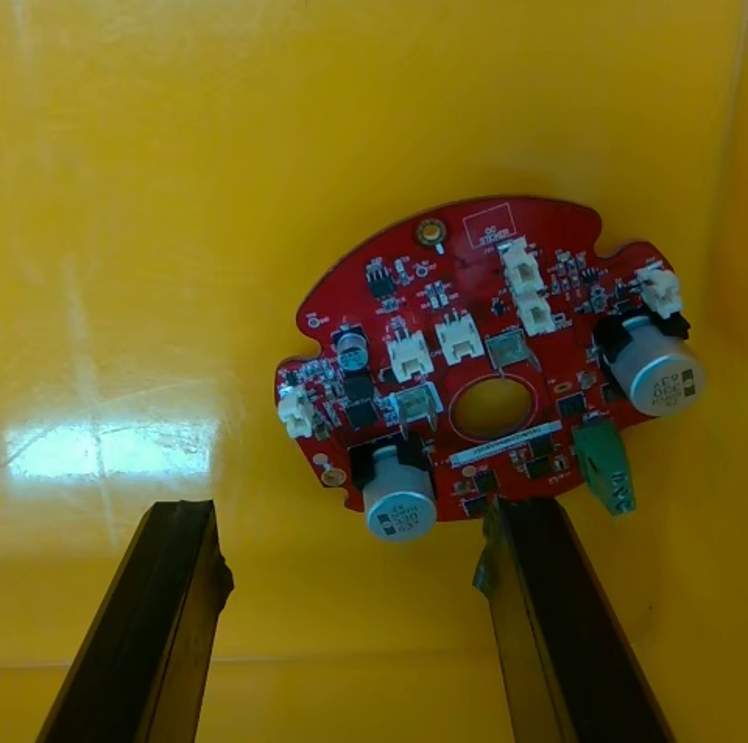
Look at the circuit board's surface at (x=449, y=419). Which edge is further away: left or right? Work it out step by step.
Normal (right, down, forward): (0.09, 0.62, -0.78)
Result: Right

